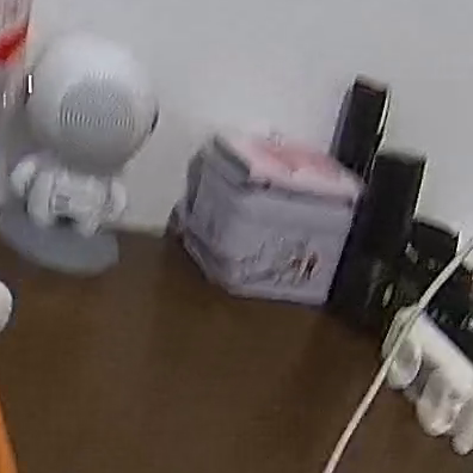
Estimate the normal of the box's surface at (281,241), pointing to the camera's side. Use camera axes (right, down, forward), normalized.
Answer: [0.45, 0.36, -0.81]
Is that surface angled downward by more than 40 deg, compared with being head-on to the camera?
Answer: no
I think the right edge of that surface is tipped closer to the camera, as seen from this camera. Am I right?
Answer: no
